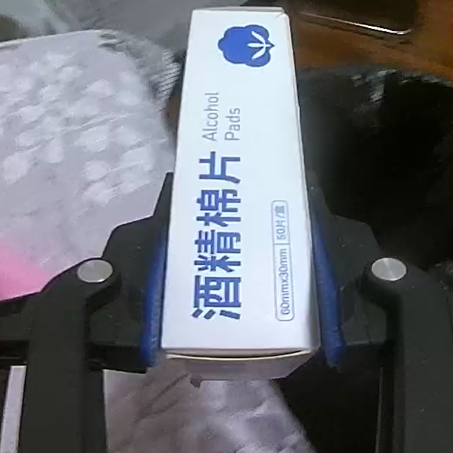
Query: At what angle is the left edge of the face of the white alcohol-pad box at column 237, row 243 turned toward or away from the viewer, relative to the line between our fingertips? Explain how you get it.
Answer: Normal (right, down, forward): x=0.02, y=-0.44, z=-0.90
Line between the fingertips: x=1.00, y=0.01, z=-0.01
Result: 1 degree toward the viewer
